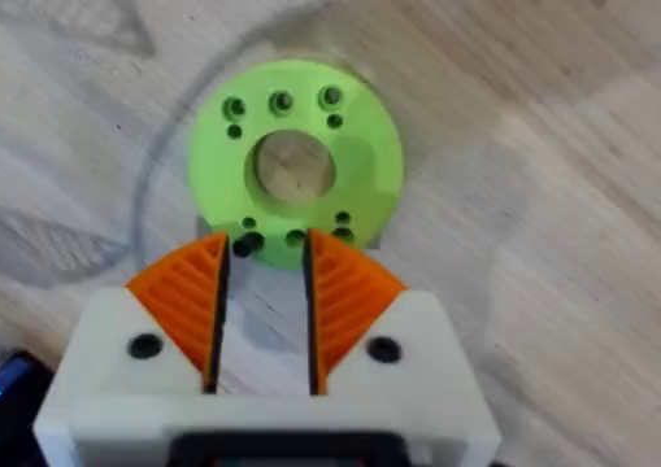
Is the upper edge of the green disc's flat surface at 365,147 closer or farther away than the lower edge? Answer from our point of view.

closer

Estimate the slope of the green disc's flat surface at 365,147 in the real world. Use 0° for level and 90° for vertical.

0 degrees

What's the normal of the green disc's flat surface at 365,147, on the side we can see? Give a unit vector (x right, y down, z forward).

[-0.05, 0.38, -0.93]

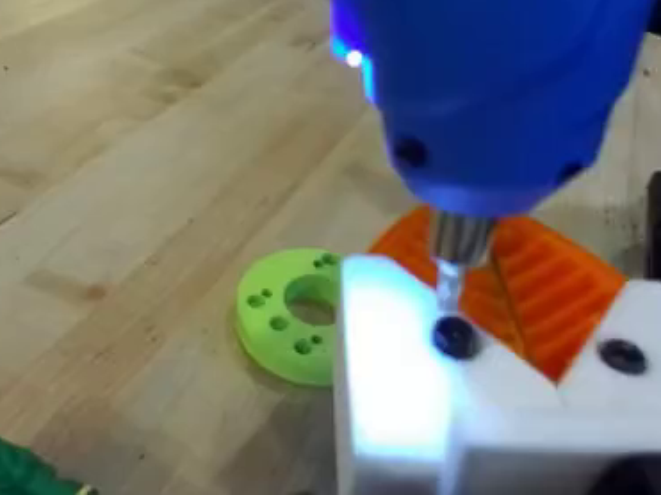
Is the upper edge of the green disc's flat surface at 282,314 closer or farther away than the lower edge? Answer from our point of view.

farther away

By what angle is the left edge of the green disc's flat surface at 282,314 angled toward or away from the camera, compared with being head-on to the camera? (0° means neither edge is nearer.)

8 degrees toward

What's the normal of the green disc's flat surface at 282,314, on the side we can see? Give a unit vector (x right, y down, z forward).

[0.15, -0.73, -0.67]

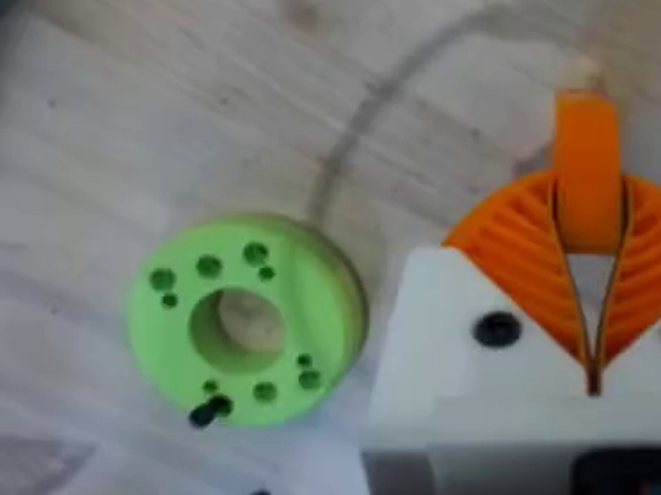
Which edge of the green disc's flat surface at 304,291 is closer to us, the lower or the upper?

upper

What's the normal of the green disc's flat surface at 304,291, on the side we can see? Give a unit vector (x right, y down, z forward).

[-0.31, 0.30, -0.90]

